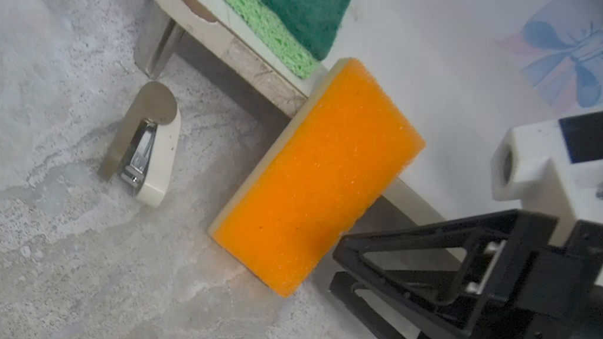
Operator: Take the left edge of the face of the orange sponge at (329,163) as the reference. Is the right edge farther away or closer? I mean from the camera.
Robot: farther away
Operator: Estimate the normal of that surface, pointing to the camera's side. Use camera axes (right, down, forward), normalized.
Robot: (0.39, 0.14, -0.91)
